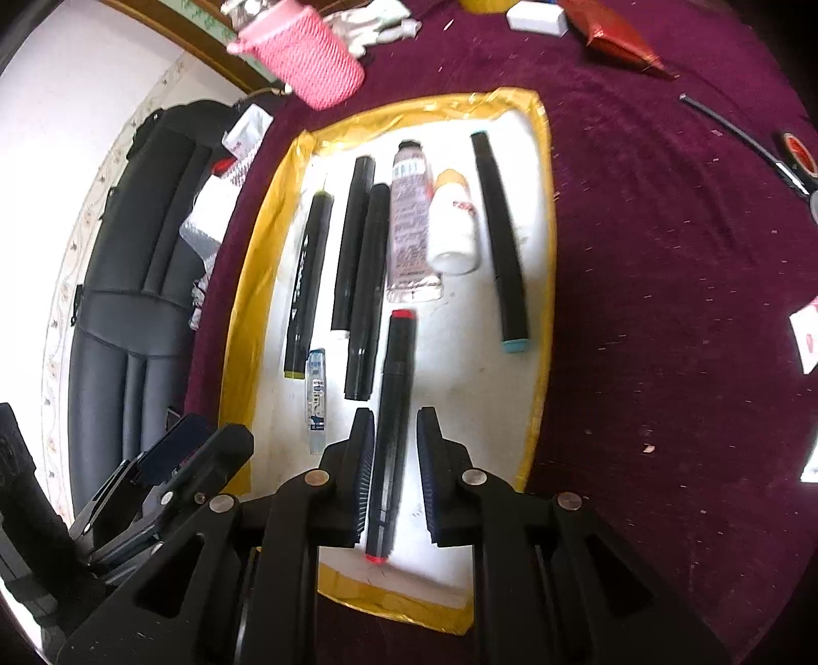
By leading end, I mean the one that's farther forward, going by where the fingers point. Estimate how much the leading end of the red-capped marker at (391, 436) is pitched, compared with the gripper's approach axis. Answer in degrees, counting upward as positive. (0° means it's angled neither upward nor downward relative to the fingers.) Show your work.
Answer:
Ends: upper (404, 309); lower (377, 562)
Axis, lower to upper (right, down, forward): (0.09, -0.97, 0.22)
Fingers: (-0.05, -0.24, 0.97)
Result: 63
